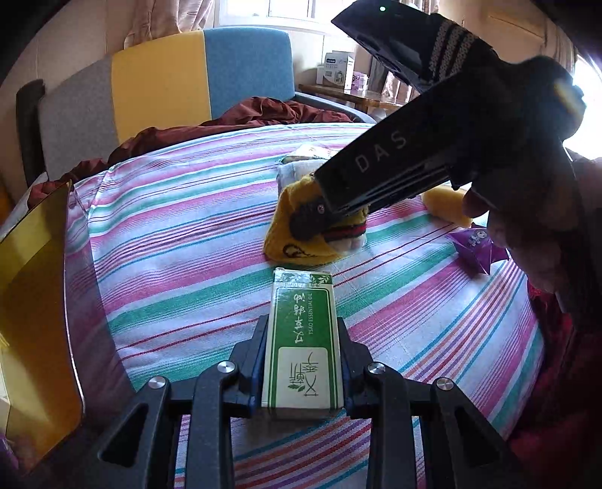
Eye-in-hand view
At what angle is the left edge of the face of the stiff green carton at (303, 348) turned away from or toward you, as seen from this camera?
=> toward by 2°
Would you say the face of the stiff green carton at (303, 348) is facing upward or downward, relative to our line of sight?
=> up
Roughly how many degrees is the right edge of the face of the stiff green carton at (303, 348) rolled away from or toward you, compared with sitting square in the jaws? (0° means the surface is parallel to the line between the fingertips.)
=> 0°
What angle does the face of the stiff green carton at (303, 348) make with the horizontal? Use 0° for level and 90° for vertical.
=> 6°
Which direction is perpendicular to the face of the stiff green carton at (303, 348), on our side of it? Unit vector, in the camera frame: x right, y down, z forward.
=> x=0.02, y=-0.78, z=-0.62
